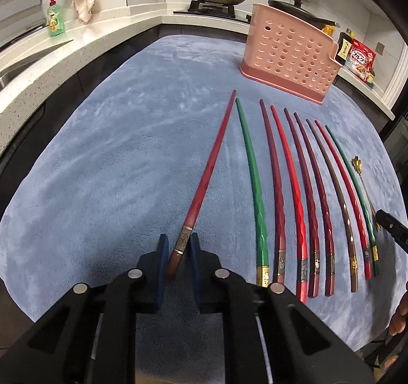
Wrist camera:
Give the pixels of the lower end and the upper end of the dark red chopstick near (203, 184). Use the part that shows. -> (167, 278) and (234, 90)
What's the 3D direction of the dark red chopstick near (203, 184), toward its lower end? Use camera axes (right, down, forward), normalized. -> x=-0.29, y=0.82, z=-0.49
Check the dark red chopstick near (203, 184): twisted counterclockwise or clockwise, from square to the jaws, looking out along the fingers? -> Clockwise
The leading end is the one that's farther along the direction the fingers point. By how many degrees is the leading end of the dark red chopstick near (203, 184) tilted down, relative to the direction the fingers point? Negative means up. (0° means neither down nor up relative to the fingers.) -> -47
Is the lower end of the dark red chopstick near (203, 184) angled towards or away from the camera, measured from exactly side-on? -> Towards
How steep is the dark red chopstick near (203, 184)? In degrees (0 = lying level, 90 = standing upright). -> 0 deg
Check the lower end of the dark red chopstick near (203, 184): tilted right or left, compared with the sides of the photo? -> Left
